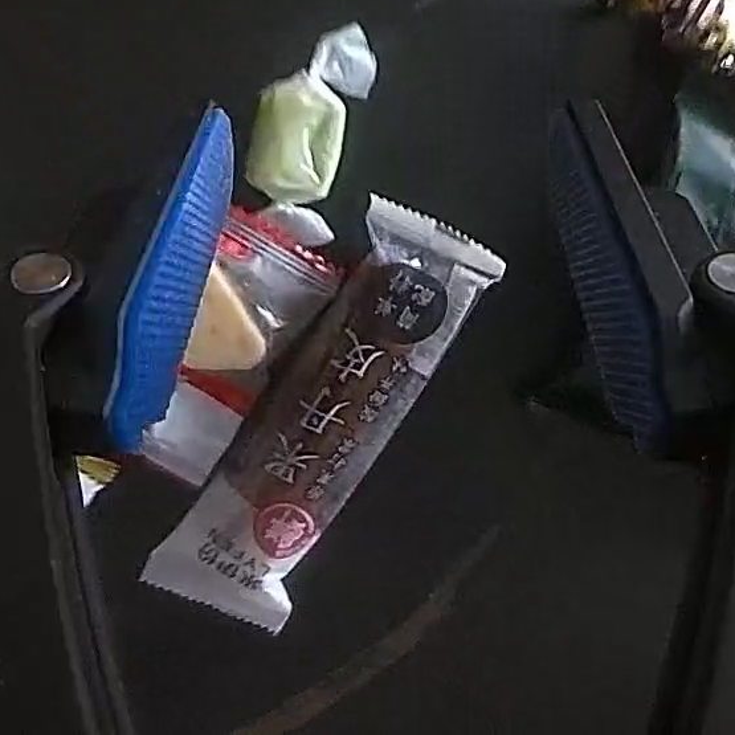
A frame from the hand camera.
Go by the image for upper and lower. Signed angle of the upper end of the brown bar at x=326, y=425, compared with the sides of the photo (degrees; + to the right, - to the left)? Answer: 33
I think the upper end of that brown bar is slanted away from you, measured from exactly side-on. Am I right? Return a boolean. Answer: false
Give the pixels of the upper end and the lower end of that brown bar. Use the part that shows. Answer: x=448, y=224 and x=196, y=616
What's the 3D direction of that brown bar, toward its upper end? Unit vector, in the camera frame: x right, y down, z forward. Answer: (0.50, -0.86, -0.09)
